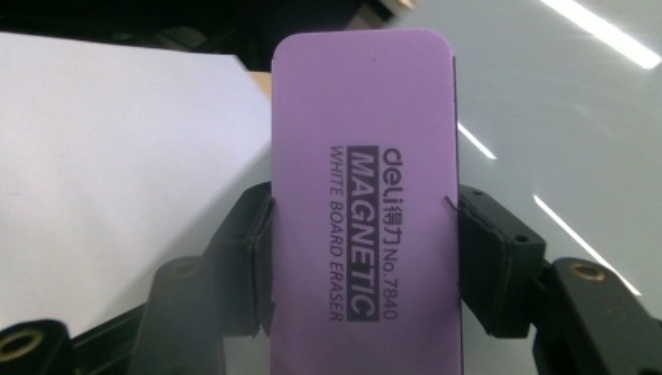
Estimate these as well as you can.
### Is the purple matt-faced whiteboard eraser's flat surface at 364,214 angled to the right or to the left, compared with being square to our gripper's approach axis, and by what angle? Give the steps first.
Normal (right, down, forward): x=-0.07, y=0.01, z=-1.00
Fingers: x=-0.01, y=-0.31, z=0.95
Result: left by 5 deg

